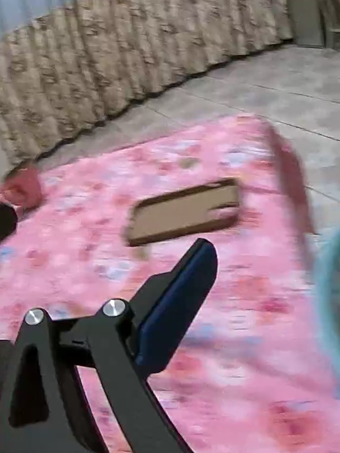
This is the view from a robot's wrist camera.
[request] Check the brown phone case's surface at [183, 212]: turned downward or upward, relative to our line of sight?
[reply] Up
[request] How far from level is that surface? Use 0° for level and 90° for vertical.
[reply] 3 degrees
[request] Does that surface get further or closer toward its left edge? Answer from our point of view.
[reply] Further
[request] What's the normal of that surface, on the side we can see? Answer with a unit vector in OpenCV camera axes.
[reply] (-0.43, -0.69, -0.59)
